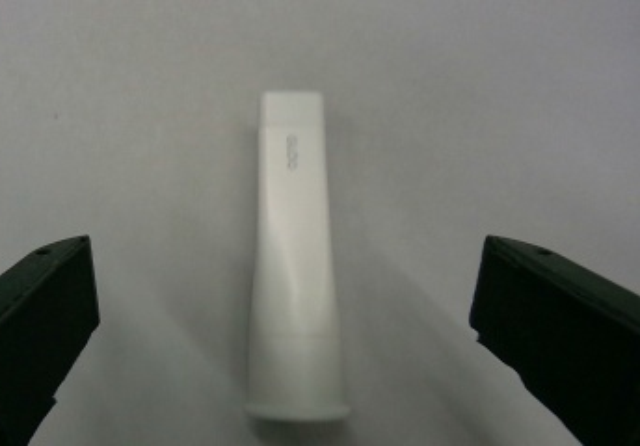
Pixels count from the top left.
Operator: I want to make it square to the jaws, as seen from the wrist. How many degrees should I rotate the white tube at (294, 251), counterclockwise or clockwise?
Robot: turn it 2 degrees counterclockwise
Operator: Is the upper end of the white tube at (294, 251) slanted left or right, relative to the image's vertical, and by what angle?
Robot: 0 degrees
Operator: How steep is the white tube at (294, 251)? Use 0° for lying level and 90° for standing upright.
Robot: 2 degrees
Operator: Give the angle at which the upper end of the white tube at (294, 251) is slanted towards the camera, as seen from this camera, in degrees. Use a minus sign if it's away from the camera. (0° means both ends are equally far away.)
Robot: -13
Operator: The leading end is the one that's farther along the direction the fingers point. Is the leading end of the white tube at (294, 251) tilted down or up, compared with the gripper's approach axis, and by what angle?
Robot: 57 degrees up
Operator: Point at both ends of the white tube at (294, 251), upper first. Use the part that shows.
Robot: (293, 90) and (293, 421)
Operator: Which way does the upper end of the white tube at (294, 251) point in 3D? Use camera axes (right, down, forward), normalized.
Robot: [-0.02, -0.97, 0.26]
